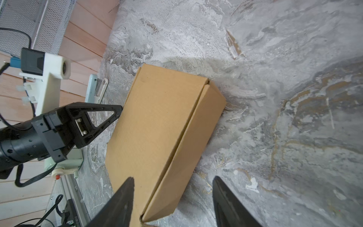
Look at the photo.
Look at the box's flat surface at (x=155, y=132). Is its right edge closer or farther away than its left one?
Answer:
closer
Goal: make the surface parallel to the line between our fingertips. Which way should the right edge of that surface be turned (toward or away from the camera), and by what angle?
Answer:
turn it away from the camera by 43°
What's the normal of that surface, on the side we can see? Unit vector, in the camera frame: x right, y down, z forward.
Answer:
x=-0.64, y=-0.27, z=-0.72
